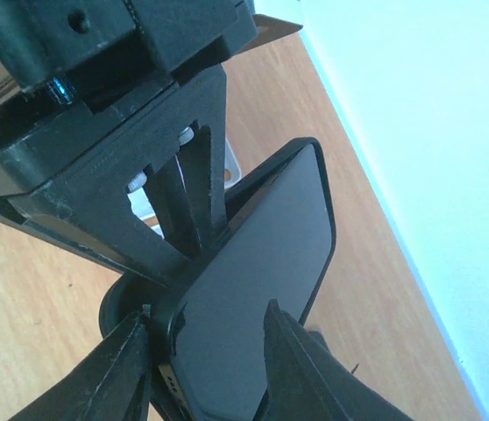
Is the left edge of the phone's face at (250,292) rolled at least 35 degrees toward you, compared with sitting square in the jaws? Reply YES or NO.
YES

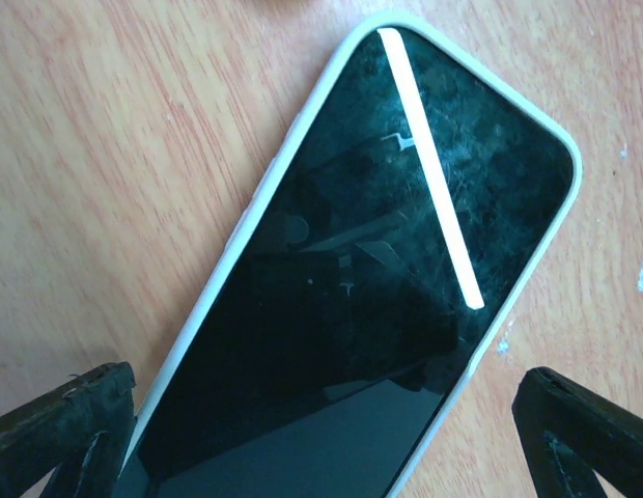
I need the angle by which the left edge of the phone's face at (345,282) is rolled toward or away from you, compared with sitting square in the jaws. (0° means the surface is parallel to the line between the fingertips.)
13 degrees toward.

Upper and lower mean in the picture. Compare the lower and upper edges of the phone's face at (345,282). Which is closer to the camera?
Upper.

